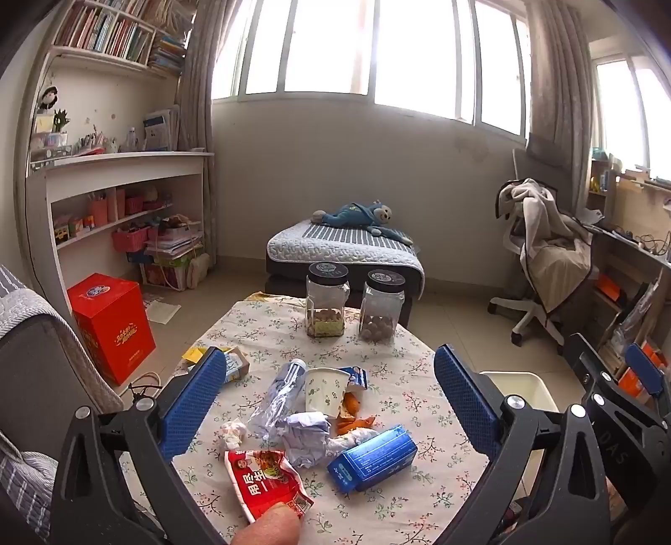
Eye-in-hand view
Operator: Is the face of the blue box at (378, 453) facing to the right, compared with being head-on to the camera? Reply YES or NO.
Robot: YES
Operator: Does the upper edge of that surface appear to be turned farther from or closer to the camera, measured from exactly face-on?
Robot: farther from the camera
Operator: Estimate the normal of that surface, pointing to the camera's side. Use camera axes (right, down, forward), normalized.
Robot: [0.10, -0.92, -0.37]
